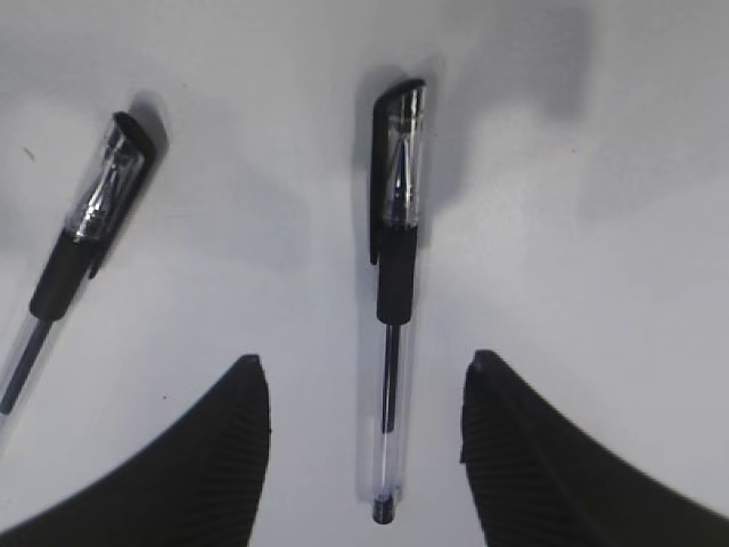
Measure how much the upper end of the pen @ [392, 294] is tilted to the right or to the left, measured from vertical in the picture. 0 deg
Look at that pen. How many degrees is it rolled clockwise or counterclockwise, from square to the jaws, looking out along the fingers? CCW by 1 deg
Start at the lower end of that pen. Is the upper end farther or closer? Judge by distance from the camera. closer
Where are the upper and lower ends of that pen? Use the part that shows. [394, 78] and [390, 524]
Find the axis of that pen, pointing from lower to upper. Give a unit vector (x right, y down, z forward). [-0.02, -0.86, -0.50]
